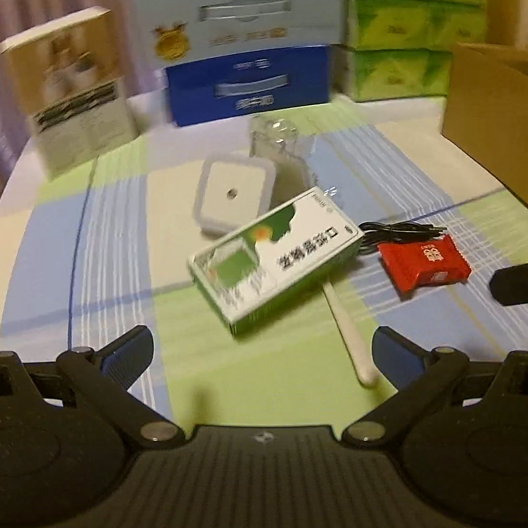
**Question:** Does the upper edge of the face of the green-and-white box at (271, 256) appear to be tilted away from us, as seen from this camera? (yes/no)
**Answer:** yes

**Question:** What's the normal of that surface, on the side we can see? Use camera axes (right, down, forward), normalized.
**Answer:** [0.02, -0.48, -0.88]

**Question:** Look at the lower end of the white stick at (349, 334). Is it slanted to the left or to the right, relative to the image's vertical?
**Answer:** to the right

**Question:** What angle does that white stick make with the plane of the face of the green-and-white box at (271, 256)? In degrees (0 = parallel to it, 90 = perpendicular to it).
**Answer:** 15 deg

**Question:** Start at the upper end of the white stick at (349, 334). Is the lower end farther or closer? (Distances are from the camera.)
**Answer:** closer

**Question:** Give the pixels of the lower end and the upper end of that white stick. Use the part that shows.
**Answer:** (374, 385) and (325, 282)

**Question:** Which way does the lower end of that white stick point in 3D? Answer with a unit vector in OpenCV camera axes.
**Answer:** [0.25, 0.70, -0.67]

